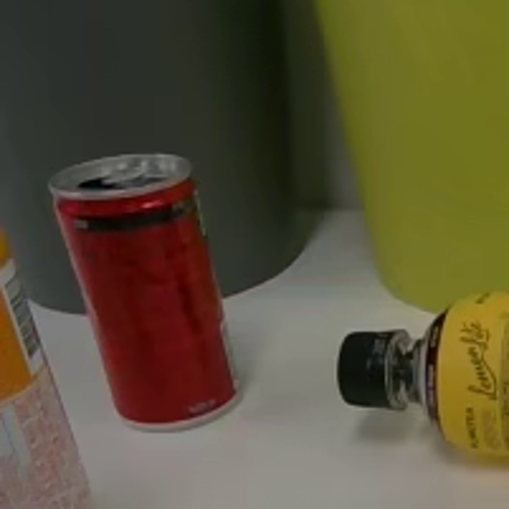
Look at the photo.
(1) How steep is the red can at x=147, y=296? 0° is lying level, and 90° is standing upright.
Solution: 89°
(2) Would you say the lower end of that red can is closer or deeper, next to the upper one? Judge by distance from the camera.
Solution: deeper
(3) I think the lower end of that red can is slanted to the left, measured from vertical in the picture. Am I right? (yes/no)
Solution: no
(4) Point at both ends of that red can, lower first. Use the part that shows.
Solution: x=180, y=428 and x=113, y=157
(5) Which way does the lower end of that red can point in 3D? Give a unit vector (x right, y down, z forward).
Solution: [0.15, 0.93, 0.33]
